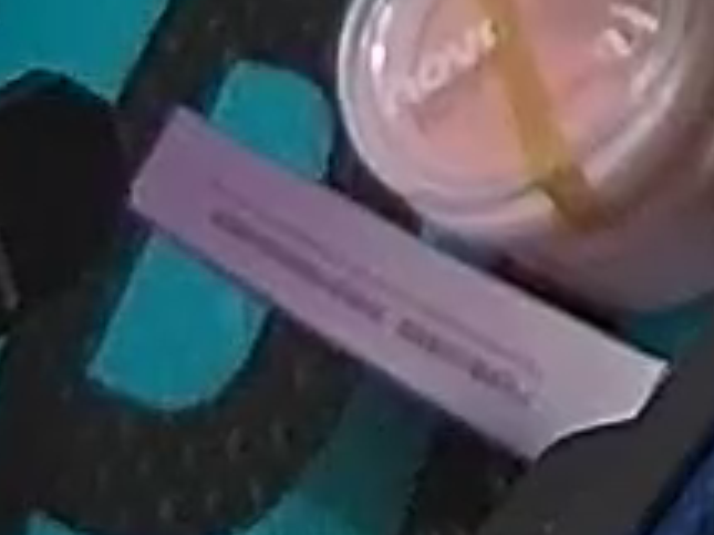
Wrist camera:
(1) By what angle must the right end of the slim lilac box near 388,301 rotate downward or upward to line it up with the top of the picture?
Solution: turn it up by 29°
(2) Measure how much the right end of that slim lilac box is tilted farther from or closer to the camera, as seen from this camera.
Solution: closer by 47°
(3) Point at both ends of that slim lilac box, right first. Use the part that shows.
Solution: 642,431 and 142,157
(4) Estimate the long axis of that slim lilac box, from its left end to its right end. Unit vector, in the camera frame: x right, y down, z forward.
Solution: (0.61, 0.29, -0.73)
